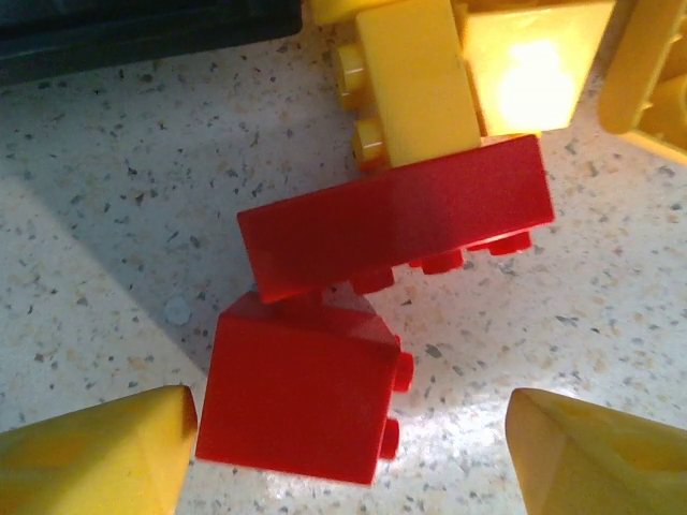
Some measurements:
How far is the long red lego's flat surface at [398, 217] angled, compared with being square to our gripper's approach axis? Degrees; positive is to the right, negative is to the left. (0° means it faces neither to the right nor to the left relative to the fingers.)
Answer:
4
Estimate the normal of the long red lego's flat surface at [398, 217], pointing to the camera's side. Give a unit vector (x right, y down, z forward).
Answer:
x=0.04, y=0.06, z=-1.00
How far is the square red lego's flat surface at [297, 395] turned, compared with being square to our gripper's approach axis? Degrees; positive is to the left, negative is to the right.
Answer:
-4
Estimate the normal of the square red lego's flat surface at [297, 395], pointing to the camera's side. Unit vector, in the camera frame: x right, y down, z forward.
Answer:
x=0.04, y=0.06, z=-1.00
